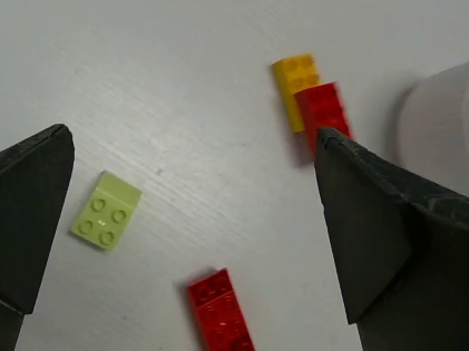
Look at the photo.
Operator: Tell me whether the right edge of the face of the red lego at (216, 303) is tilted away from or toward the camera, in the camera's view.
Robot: away
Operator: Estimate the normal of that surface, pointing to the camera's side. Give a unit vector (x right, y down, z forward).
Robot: [0.37, -0.12, -0.92]
